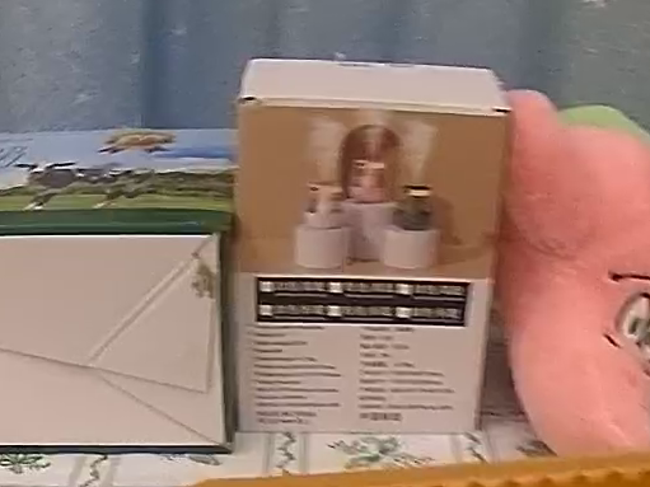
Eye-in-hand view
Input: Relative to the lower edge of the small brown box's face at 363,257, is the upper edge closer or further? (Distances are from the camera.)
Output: closer
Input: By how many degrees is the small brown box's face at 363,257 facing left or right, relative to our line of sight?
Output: right by 2°
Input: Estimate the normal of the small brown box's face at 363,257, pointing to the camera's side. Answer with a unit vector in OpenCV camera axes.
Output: x=-0.01, y=0.33, z=-0.94
